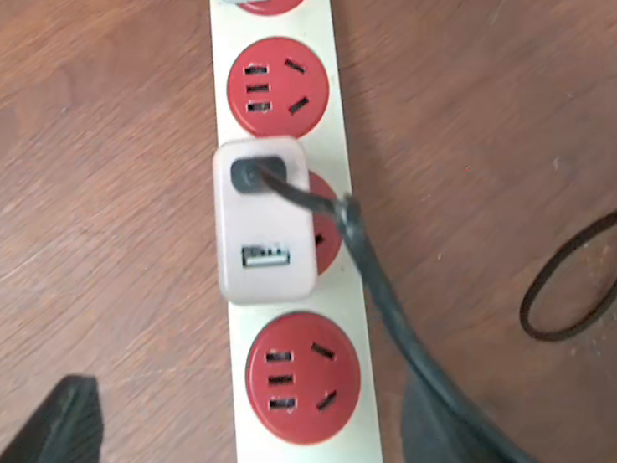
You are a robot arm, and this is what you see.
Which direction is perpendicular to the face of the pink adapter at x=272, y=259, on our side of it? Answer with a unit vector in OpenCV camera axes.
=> x=0.09, y=0.14, z=-0.99
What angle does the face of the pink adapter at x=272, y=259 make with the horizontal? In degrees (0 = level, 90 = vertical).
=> 9 deg
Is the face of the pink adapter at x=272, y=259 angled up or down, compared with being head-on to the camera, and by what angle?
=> 10 deg down
